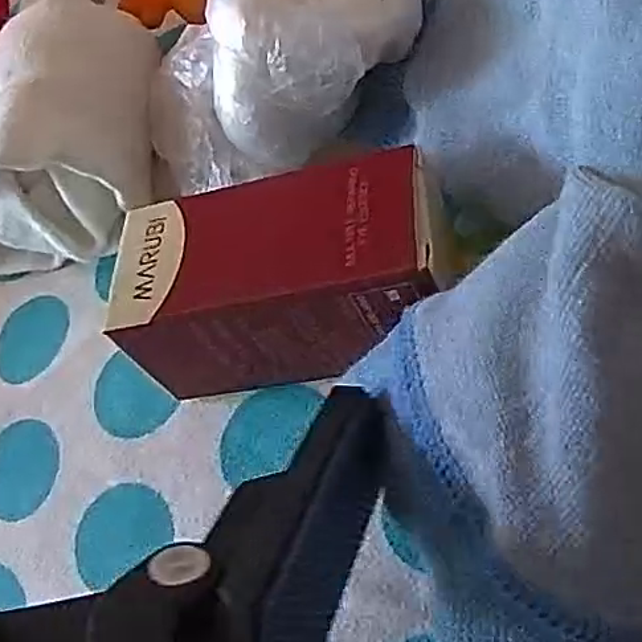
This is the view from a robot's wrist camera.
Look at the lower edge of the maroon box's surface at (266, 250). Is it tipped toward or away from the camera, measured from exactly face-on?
toward
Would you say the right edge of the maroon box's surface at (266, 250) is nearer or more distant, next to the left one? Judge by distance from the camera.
nearer
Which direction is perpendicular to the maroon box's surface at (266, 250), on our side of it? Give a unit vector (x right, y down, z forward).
x=-0.38, y=-0.44, z=-0.82
